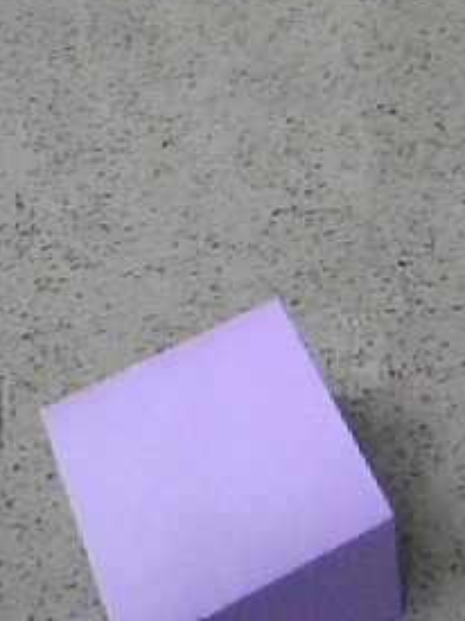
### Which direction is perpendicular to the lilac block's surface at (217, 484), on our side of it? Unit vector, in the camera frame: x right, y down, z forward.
[-0.13, -0.51, -0.85]

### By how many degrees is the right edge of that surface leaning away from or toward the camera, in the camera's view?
9 deg toward

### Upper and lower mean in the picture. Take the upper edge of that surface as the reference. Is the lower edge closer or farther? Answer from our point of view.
Closer

